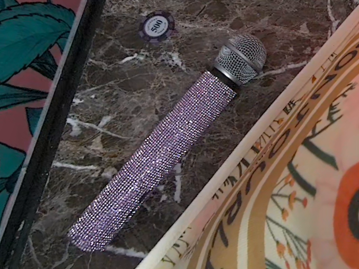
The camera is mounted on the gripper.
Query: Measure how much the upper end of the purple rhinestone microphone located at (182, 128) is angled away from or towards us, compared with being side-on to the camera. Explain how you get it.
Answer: Ends: upper (257, 39); lower (80, 248)
Axis, lower to upper (right, down, forward): x=0.60, y=-0.78, z=-0.16
Result: 9 degrees towards us
